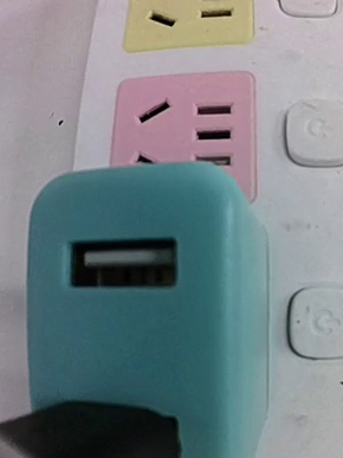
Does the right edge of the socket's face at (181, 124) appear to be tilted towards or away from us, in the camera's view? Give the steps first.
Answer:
Normal (right, down, forward): [-0.29, -0.15, -0.95]
Result: Towards us.
